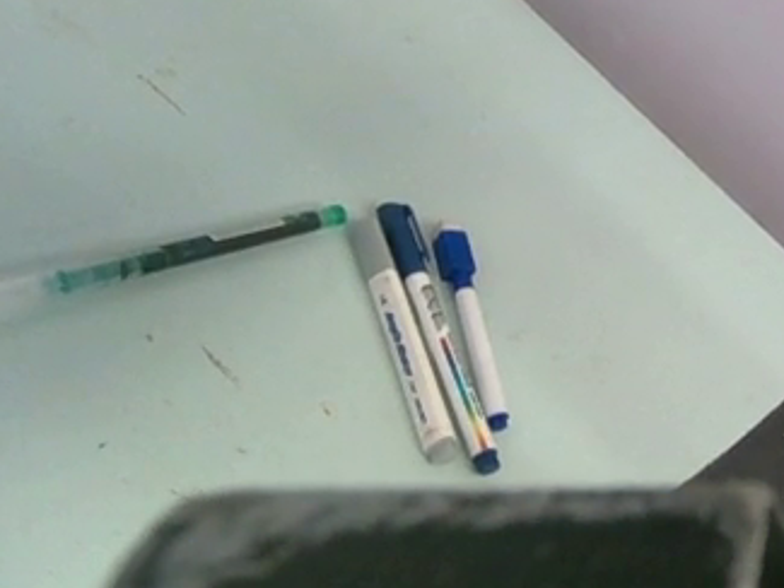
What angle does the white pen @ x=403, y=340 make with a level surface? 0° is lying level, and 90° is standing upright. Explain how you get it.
Ends: lower x=445, y=460; upper x=361, y=220
Axis, upper to lower (right, down, forward): [0.27, 0.81, -0.52]
Up: [0.35, -0.57, -0.74]
Result: 1 deg.

